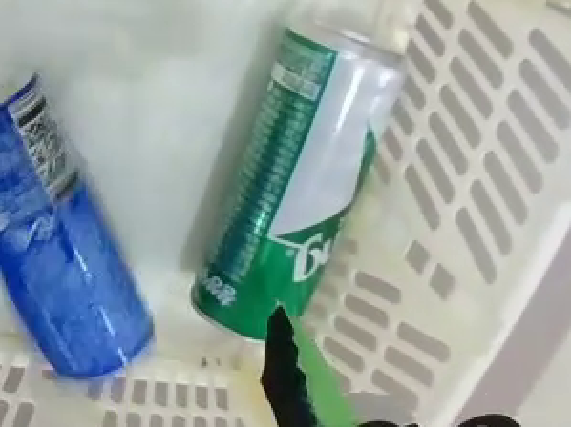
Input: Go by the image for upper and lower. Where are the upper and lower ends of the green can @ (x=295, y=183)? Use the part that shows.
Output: (x=350, y=32) and (x=232, y=331)
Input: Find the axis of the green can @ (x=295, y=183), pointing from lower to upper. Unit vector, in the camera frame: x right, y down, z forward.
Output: [0.36, -0.87, -0.33]
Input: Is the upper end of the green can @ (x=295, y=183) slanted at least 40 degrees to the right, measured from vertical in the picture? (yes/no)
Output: no
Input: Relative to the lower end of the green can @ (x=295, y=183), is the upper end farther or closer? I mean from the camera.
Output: closer
